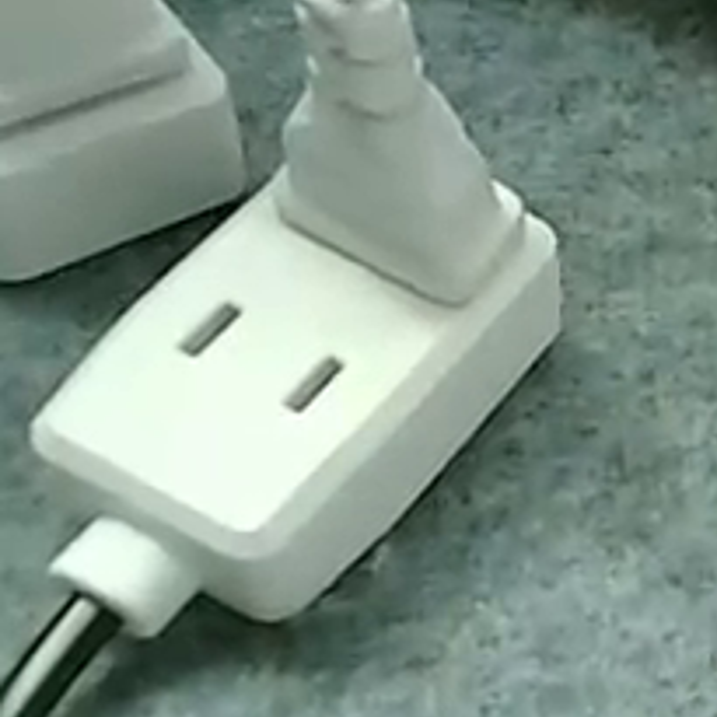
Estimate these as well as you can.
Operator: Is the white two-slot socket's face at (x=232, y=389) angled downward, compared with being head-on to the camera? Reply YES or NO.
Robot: NO
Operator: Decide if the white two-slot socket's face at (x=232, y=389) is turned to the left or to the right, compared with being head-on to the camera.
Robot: To the left.
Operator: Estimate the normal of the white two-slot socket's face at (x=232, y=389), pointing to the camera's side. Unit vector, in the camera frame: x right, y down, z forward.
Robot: x=-0.16, y=-0.43, z=-0.89
